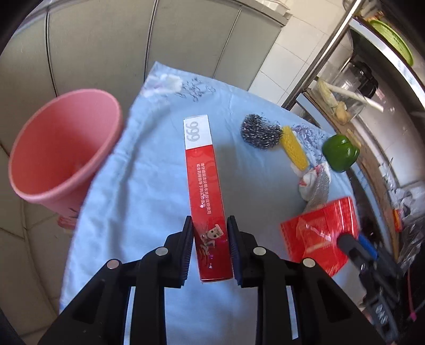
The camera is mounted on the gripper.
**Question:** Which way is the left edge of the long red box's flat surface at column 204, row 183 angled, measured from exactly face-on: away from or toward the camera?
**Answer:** away

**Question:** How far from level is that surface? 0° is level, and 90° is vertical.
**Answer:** 30 degrees

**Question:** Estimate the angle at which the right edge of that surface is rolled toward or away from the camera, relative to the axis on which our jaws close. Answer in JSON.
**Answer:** {"direction": "toward", "degrees": 9}

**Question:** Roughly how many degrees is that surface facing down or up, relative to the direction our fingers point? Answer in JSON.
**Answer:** {"direction": "up", "degrees": 32}

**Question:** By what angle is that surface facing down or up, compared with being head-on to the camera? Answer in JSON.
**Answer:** {"direction": "up", "degrees": 16}

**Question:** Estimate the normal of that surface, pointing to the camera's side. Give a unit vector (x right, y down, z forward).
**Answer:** (-0.13, -0.33, -0.93)

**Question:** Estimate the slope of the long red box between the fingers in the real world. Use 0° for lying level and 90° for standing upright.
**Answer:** 7 degrees

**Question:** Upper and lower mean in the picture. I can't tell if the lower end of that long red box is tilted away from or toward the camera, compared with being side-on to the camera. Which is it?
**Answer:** toward

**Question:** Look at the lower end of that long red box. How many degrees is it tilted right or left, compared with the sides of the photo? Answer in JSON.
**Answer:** {"direction": "right", "degrees": 8}

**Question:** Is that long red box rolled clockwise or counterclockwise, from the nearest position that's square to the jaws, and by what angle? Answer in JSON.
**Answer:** {"direction": "counterclockwise", "degrees": 10}

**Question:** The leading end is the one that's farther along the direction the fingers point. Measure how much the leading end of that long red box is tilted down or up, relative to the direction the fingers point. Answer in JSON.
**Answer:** {"direction": "up", "degrees": 56}

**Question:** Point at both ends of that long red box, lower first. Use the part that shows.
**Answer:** column 217, row 280 and column 195, row 116

